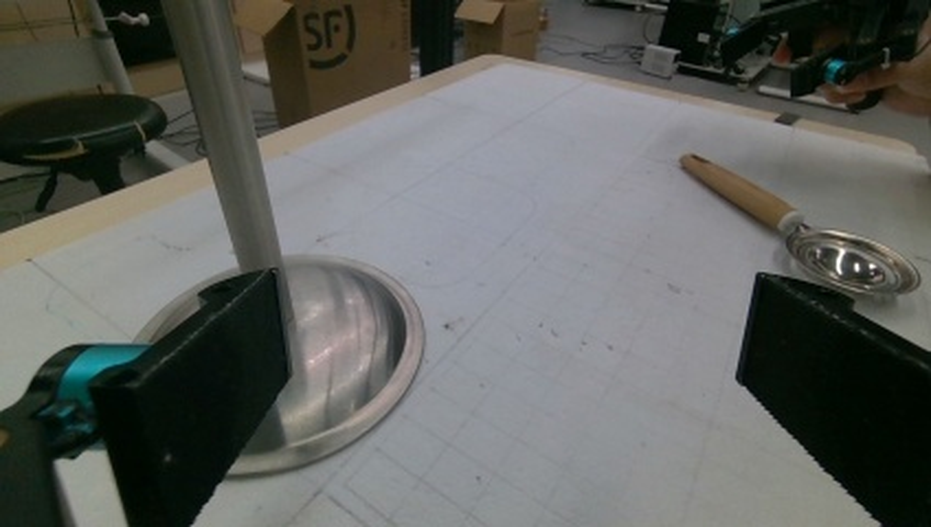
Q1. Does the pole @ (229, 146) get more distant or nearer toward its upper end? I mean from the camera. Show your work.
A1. Ends: upper (193, 0); lower (261, 271)
Axis, lower to upper (right, down, forward): (0.02, -0.84, -0.55)
Result: Nearer

